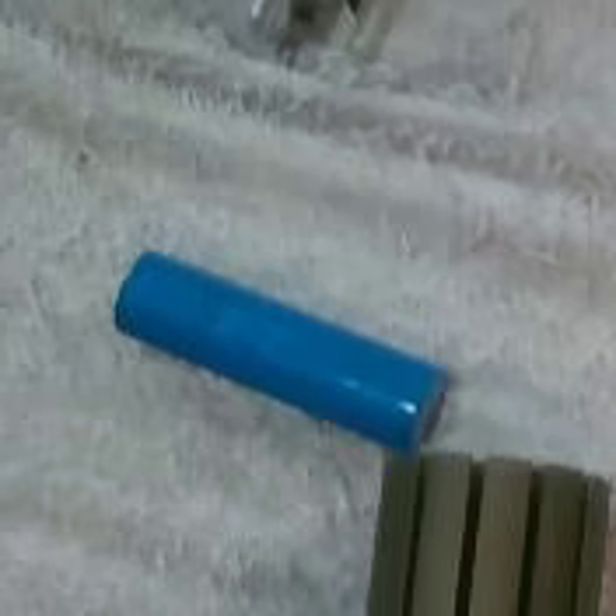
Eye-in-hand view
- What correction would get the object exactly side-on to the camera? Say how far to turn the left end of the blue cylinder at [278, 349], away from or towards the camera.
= Turn it 17 degrees towards the camera.
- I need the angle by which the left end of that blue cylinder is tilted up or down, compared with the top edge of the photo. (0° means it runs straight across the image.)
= 23 degrees up.
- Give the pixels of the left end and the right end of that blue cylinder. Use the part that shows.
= [122, 283] and [436, 417]
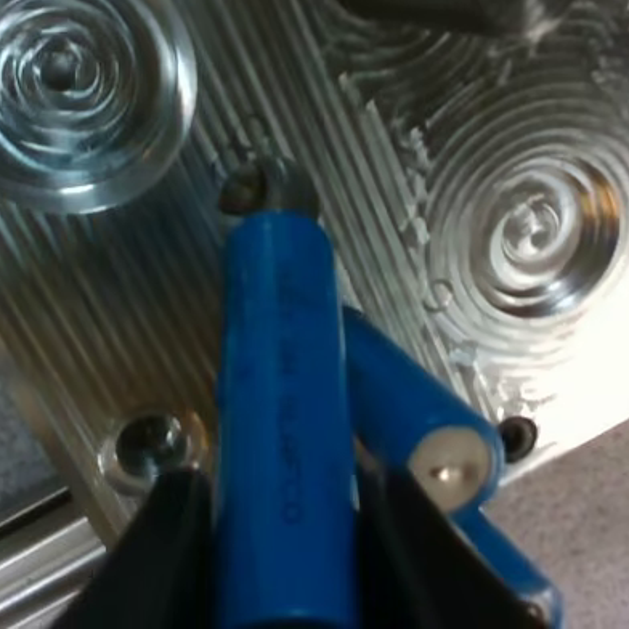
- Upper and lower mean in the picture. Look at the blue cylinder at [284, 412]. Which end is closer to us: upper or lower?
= Lower.
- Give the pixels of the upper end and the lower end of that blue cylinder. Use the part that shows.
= [281, 212] and [287, 628]
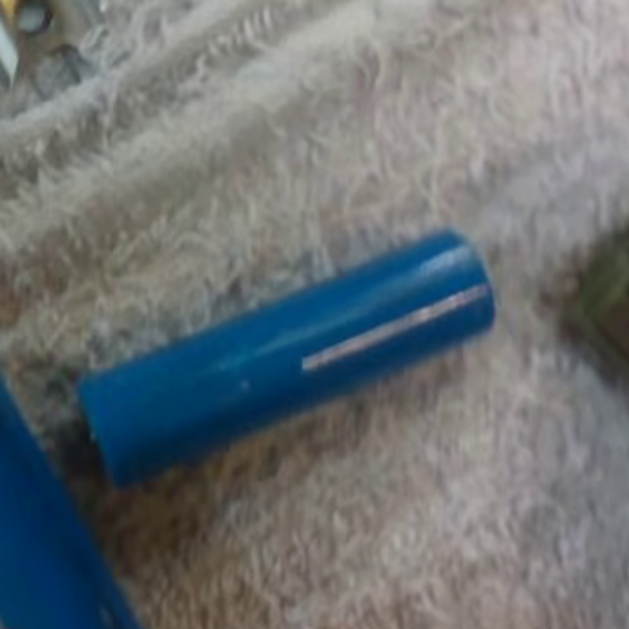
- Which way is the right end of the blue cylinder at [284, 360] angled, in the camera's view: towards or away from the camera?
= Away.
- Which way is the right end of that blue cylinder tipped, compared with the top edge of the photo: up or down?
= Up.
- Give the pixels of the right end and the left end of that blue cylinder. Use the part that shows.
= [485, 271] and [95, 444]
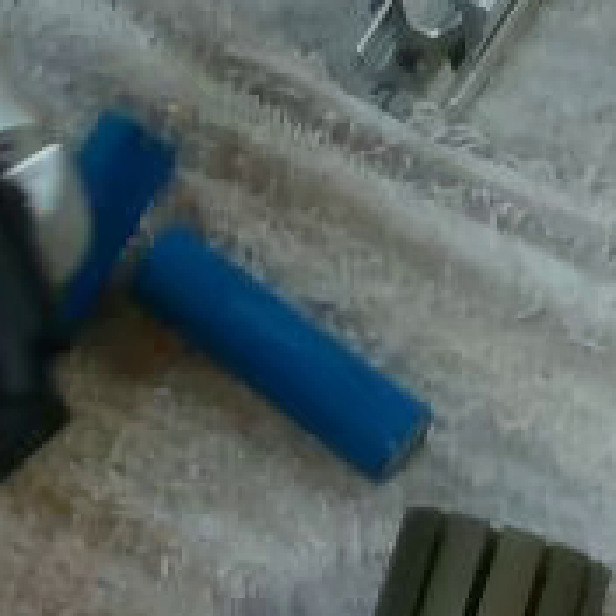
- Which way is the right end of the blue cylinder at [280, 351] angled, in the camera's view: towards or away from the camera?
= Towards.
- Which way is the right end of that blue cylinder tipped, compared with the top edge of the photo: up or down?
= Down.
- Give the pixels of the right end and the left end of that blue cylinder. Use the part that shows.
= [412, 452] and [146, 249]
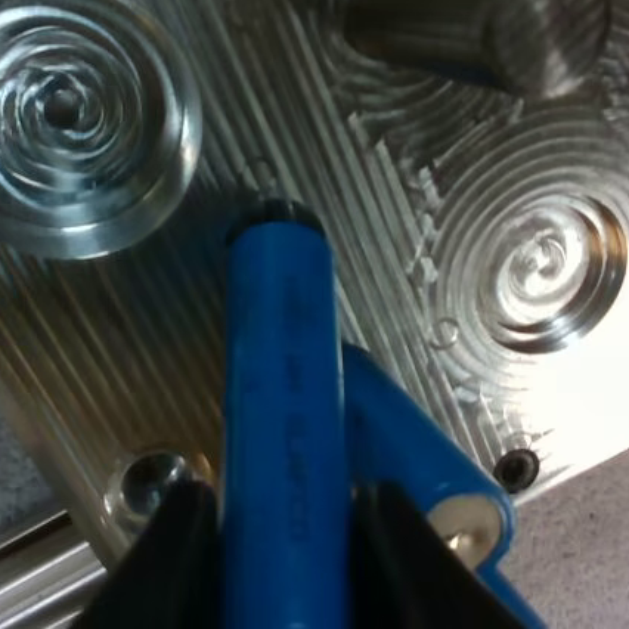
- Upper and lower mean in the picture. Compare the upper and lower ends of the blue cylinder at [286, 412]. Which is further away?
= Upper.
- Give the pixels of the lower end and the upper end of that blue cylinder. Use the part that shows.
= [293, 628] and [280, 212]
